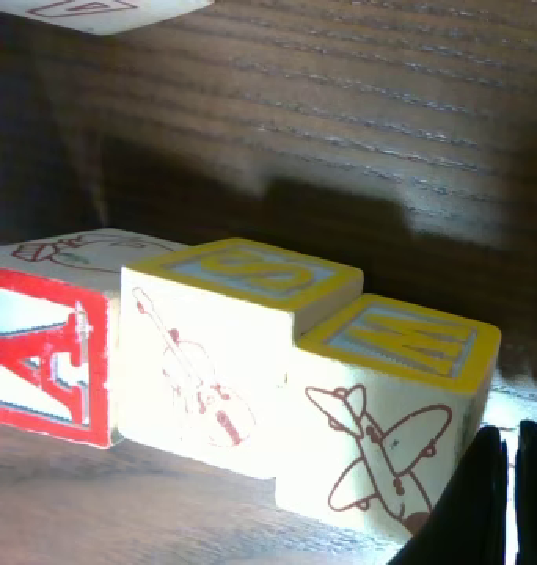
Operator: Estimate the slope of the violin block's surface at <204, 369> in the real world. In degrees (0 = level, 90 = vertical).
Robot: 3 deg.
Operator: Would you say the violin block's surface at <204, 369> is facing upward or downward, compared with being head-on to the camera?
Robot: Downward.
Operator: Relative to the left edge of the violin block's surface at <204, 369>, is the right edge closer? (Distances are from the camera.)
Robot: Yep.
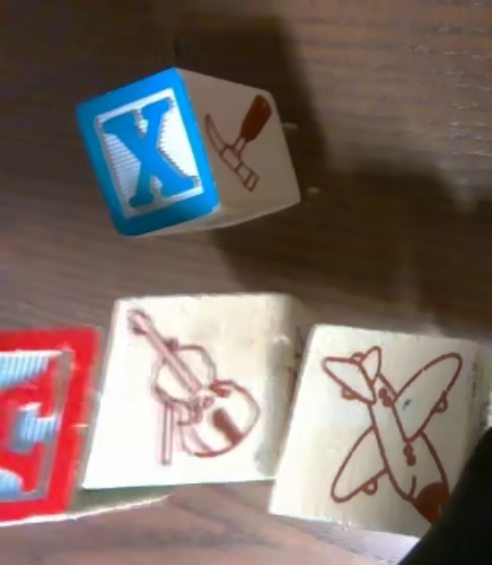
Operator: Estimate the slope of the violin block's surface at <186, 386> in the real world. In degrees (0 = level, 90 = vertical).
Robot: 28 deg.
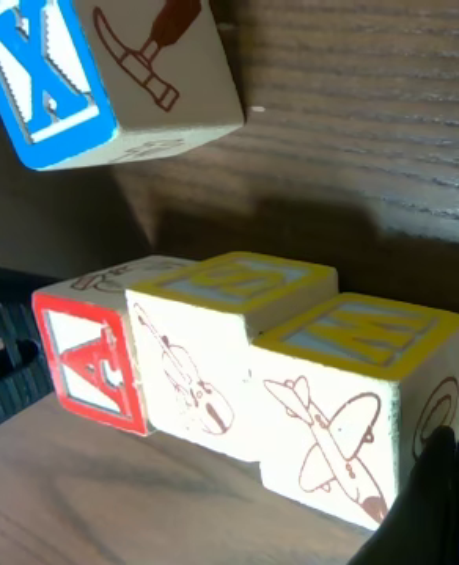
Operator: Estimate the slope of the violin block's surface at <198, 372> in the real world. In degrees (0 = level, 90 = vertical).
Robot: 0 deg.
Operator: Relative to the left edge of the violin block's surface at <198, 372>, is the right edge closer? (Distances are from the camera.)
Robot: Yep.
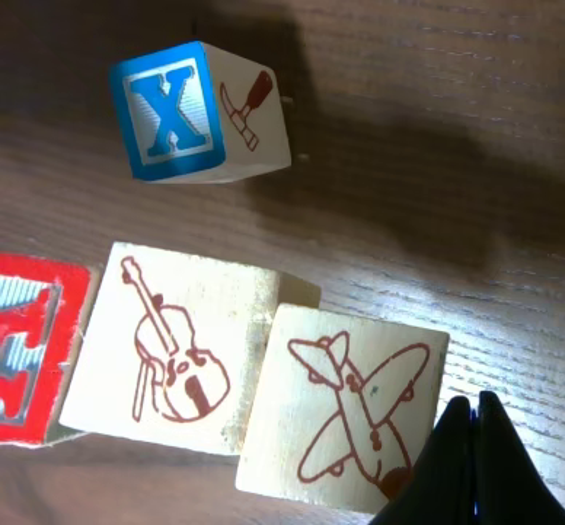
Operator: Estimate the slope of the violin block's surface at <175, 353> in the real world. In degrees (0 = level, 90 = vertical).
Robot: 15 deg.
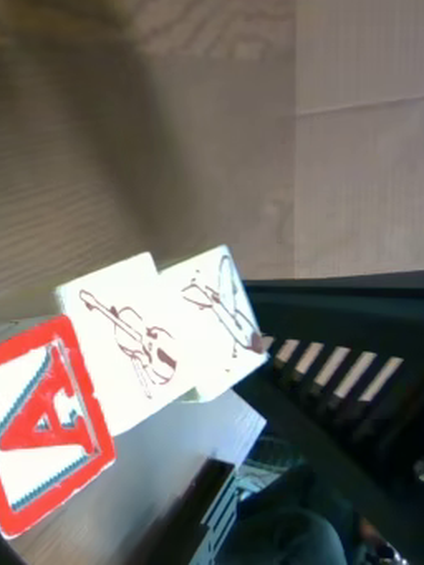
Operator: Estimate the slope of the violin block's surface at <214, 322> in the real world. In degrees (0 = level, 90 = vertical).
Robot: 26 deg.
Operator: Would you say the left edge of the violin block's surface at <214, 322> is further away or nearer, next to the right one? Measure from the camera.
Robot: Nearer.
